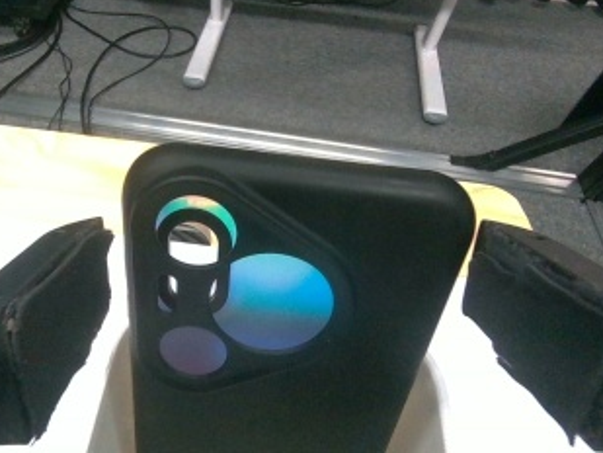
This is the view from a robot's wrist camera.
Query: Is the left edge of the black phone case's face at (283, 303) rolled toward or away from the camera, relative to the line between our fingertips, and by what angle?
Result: 1 degree away.
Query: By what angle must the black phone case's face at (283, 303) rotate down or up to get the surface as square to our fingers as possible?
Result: Turn it 7 degrees up.
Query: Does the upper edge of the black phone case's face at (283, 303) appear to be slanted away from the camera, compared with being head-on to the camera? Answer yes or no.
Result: No.
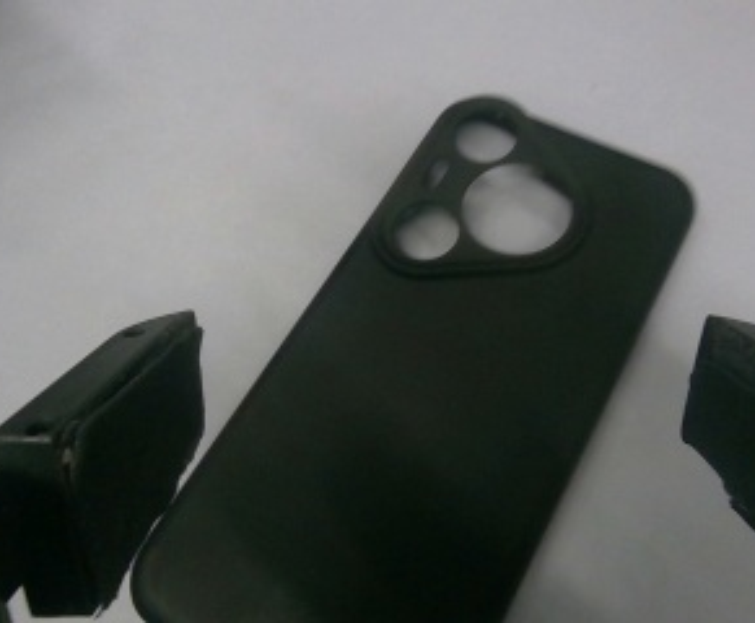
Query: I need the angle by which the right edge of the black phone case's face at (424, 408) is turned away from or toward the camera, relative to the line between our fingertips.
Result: 6 degrees toward.
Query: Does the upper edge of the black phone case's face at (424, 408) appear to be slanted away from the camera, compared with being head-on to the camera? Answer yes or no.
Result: Yes.
